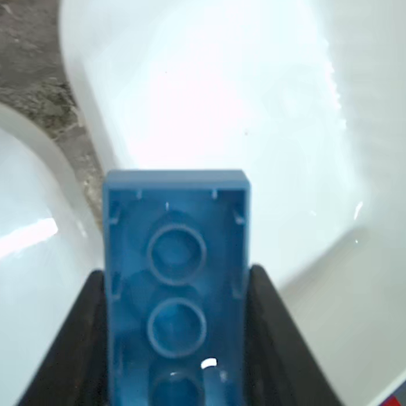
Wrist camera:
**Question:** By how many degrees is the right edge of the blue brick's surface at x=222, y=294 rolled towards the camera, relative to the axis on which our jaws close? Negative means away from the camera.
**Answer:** 1

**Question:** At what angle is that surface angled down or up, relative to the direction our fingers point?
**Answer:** 28 degrees up

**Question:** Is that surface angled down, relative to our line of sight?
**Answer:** Yes

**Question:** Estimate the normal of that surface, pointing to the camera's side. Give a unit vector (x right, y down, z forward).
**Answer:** [0.07, 0.28, -0.96]

